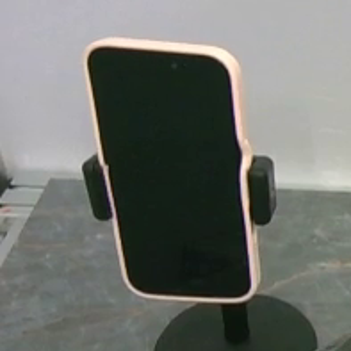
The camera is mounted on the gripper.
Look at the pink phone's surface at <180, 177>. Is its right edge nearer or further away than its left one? Nearer
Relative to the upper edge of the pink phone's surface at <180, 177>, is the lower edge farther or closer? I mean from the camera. Farther
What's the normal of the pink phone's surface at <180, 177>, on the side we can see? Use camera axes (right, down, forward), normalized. x=-0.39, y=0.37, z=-0.84
